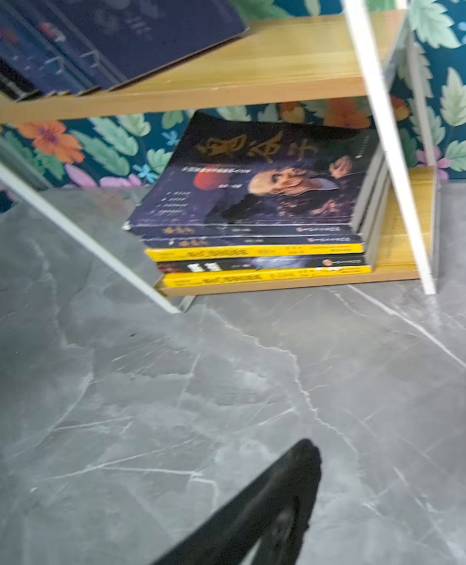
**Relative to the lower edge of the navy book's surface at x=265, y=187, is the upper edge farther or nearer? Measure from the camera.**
Farther.

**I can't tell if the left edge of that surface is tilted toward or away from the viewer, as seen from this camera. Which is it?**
Away.

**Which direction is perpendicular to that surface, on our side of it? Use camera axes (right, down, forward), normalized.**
(-0.50, -0.58, -0.64)

